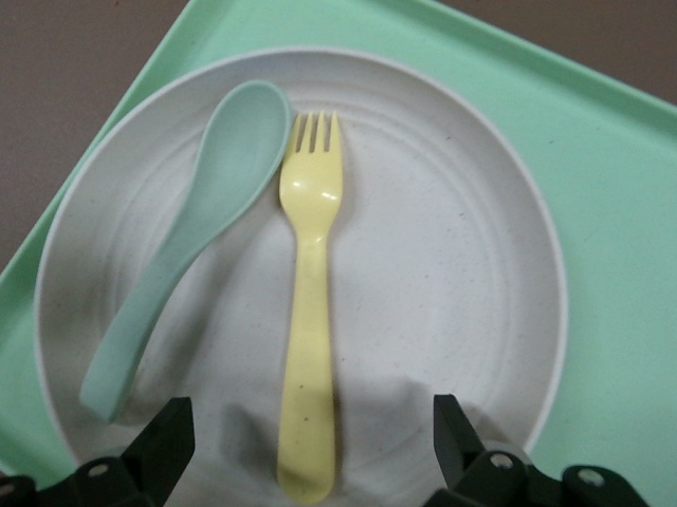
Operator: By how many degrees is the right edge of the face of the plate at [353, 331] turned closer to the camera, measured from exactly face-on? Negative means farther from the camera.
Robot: 6
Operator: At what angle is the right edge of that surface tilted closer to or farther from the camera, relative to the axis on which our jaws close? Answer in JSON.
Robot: {"direction": "closer", "degrees": 8}
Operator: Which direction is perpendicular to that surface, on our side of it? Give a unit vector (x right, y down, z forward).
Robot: [-0.14, -0.18, -0.97]
